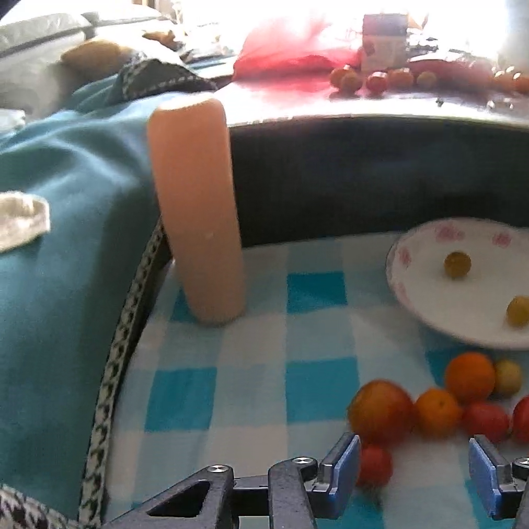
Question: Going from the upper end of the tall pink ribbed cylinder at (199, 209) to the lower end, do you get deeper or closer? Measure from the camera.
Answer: Deeper

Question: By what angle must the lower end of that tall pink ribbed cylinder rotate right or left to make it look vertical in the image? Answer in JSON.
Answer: {"turn": "left", "degrees": 7}

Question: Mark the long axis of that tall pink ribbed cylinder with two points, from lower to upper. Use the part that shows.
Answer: (219, 324) and (192, 94)

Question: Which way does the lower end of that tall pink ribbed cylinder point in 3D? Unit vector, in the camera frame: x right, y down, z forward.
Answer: x=0.08, y=0.84, z=0.53

